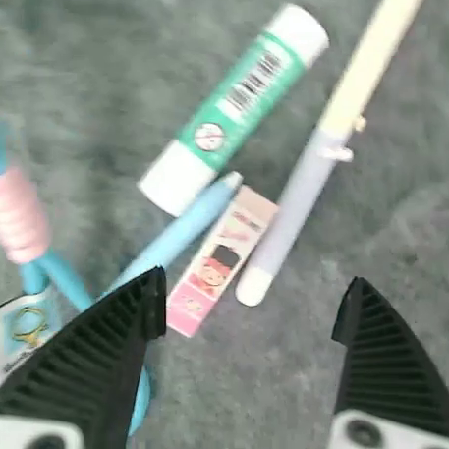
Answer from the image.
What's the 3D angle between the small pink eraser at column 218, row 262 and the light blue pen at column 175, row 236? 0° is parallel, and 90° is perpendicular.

15°

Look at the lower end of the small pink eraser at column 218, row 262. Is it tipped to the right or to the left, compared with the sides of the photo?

left

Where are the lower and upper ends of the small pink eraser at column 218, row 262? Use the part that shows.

column 172, row 329 and column 263, row 197

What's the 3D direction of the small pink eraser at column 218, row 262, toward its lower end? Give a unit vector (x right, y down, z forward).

(-0.56, 0.82, 0.06)

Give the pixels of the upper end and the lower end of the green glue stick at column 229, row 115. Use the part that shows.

column 313, row 16 and column 155, row 203

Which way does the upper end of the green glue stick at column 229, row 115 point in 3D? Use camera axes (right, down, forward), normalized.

(0.65, -0.76, -0.04)

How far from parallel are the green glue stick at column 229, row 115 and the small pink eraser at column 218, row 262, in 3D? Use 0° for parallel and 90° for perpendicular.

6°

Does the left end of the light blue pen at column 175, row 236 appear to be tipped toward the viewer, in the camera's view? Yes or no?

no

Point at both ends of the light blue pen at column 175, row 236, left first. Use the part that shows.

column 105, row 297 and column 243, row 178

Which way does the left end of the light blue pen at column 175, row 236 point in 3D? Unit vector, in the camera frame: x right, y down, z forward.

(-0.75, 0.65, 0.12)

